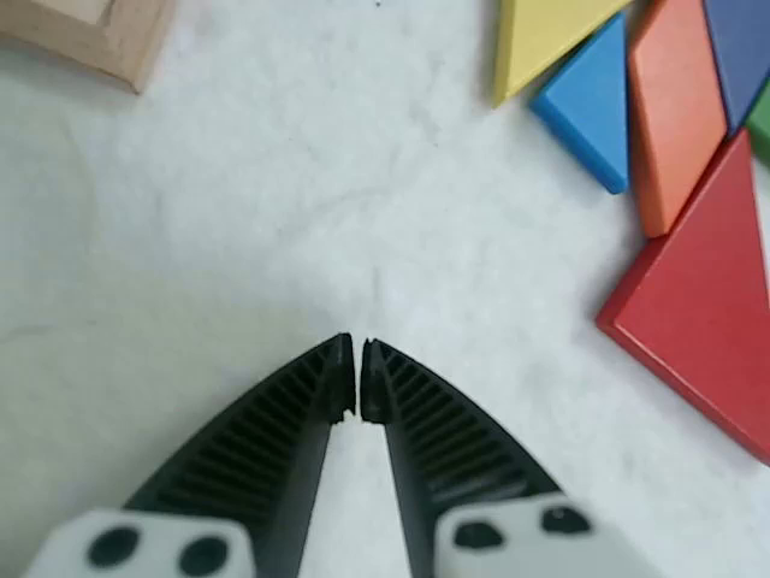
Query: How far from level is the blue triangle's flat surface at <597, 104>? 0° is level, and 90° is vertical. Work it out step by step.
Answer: Normal (right, down, forward): x=0.22, y=-0.08, z=-0.97
Up: x=0.10, y=-0.04, z=-0.99
Result: 7°
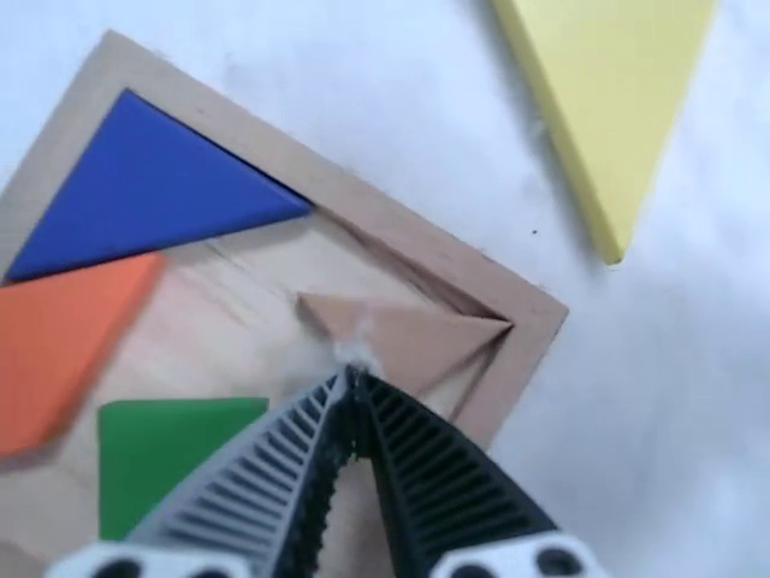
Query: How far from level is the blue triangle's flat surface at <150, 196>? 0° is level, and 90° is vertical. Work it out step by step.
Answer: Normal (right, down, forward): x=-0.01, y=-0.03, z=-1.00
Up: x=0.02, y=-0.03, z=-1.00
Result: 2°
